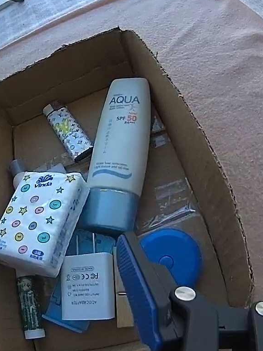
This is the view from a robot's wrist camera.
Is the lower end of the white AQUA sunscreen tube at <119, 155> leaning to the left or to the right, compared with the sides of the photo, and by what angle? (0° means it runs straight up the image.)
8° left
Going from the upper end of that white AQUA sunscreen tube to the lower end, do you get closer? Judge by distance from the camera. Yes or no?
yes
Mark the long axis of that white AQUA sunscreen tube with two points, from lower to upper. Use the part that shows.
<106, 234> and <128, 75>
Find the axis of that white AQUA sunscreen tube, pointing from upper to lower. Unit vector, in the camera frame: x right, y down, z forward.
x=-0.12, y=0.92, z=-0.37
